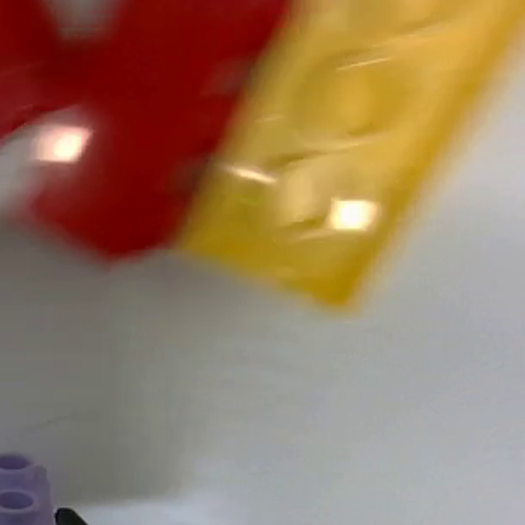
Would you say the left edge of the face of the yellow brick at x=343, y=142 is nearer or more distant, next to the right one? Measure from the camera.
nearer
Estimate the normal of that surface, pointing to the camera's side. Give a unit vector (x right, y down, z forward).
[0.19, 0.19, -0.96]
